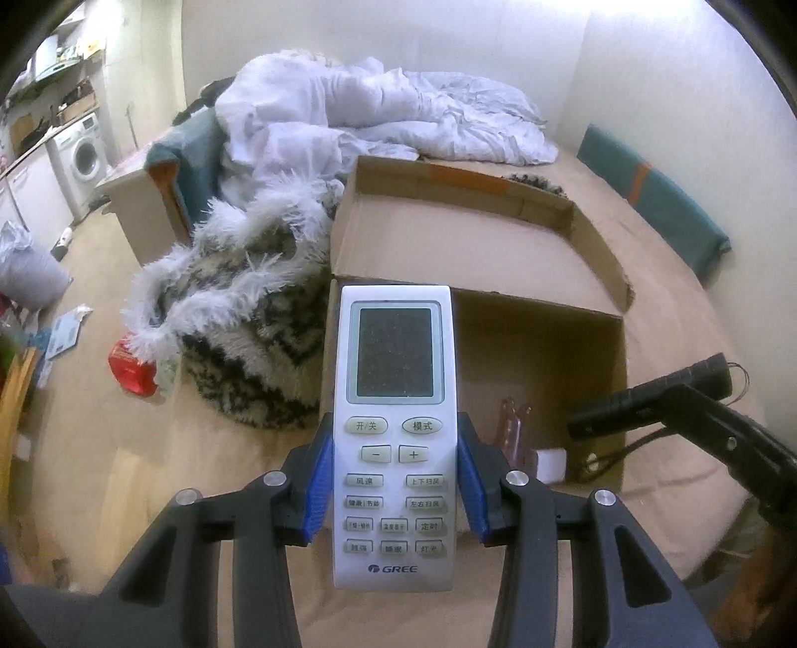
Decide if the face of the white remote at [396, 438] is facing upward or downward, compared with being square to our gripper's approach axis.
up
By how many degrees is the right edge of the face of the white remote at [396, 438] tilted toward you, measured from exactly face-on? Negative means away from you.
-1
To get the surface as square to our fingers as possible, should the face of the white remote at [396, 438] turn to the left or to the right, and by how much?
0 deg
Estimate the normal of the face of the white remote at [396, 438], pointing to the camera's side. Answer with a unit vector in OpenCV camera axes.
x=0.02, y=-0.37, z=-0.93
